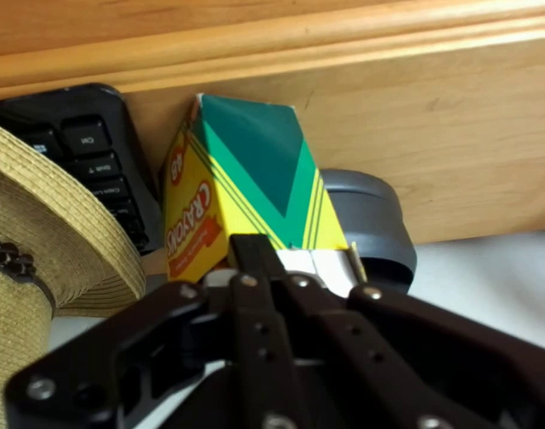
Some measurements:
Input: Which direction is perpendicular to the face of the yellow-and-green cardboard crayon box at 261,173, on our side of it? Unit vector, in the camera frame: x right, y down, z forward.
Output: x=0.44, y=-0.57, z=-0.69
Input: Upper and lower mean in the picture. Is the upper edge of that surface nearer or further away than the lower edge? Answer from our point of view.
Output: Further away.
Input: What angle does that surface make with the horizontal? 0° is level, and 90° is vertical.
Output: 88 deg.
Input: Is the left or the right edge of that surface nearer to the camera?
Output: The left edge.
